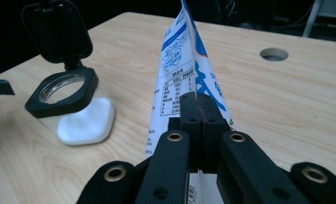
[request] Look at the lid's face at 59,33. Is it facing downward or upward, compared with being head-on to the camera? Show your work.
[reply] Normal (right, down, forward): x=0.06, y=0.60, z=-0.80
Result: down
